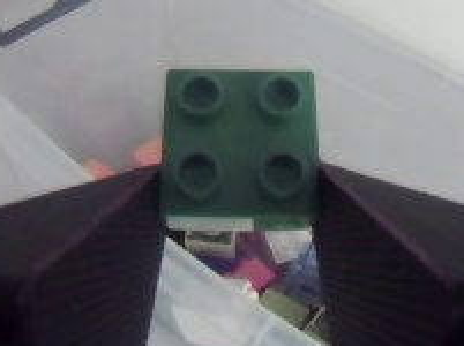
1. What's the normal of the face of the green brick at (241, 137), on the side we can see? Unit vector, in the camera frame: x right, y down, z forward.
[-0.01, -0.17, -0.98]
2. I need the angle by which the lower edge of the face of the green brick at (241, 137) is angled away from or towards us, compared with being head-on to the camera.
towards by 14 degrees
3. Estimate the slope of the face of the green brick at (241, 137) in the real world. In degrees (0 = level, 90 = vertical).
28 degrees
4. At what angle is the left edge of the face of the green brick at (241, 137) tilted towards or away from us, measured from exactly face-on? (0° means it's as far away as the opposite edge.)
towards by 1 degree
